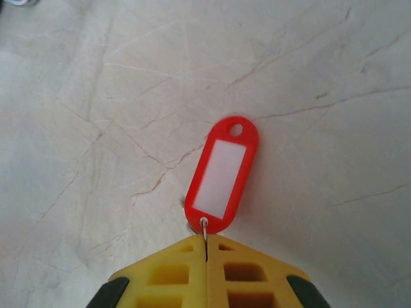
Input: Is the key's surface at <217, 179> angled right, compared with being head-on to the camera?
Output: no
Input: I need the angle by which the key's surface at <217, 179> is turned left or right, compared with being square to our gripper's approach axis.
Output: left by 28 deg
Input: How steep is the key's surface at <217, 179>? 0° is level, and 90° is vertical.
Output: 10 deg
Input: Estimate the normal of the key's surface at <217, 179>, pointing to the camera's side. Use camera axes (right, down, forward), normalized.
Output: [-0.41, -0.09, -0.91]
